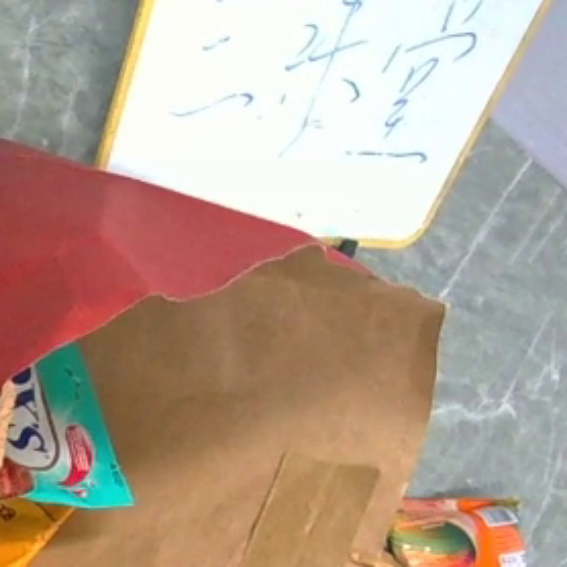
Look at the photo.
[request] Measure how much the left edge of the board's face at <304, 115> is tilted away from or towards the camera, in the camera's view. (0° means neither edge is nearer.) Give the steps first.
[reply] Normal (right, down, forward): (0.65, 0.42, -0.63)
Result: 44 deg towards the camera
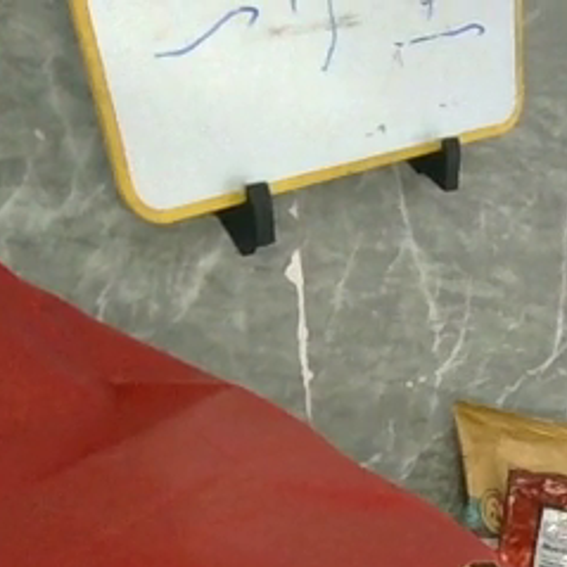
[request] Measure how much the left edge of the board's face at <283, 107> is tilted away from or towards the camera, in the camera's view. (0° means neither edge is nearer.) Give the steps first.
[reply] Normal (right, down, forward): (0.62, 0.16, -0.77)
Result: 39 deg towards the camera
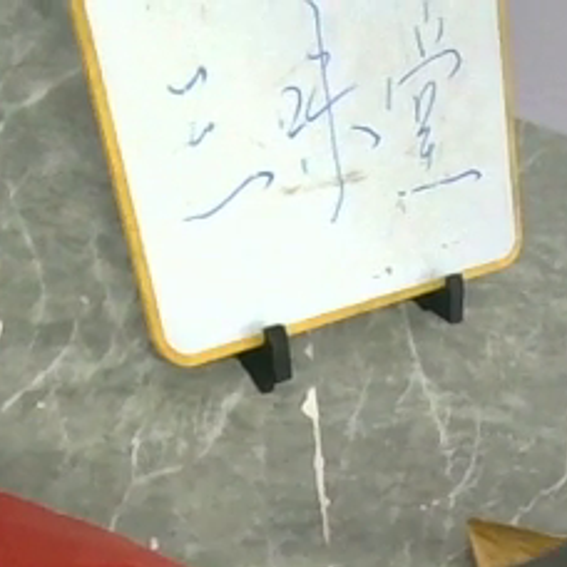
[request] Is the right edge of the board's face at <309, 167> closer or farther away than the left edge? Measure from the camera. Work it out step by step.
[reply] Normal (right, down, forward): (0.62, 0.01, -0.79)
Result: farther away
